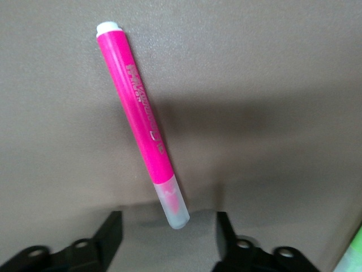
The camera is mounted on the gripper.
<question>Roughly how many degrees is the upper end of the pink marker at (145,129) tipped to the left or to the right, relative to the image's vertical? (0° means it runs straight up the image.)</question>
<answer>to the left by 21 degrees</answer>
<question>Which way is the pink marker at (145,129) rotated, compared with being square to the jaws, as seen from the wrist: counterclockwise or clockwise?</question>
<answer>counterclockwise</answer>
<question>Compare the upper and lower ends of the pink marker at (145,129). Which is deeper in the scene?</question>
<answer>the lower end</answer>
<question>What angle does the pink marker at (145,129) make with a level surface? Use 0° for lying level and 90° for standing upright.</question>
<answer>0 degrees</answer>
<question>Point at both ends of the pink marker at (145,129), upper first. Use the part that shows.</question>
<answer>(104,22) and (182,227)</answer>
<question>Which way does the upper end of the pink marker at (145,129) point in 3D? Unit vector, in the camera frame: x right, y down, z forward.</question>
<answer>x=-0.30, y=-0.91, z=-0.28</answer>
